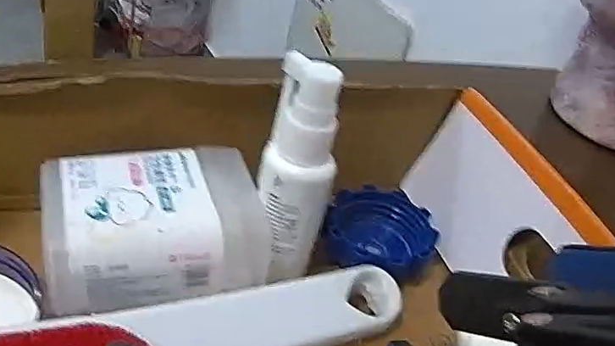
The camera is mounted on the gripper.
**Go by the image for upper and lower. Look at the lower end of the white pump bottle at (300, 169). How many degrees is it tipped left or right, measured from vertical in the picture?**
Left by 9°

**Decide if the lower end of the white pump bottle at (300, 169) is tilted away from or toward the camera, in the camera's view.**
Away from the camera

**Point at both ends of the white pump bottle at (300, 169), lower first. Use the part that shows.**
(282, 283) and (317, 54)

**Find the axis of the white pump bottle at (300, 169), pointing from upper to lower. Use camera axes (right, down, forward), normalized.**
x=-0.14, y=0.92, z=0.36

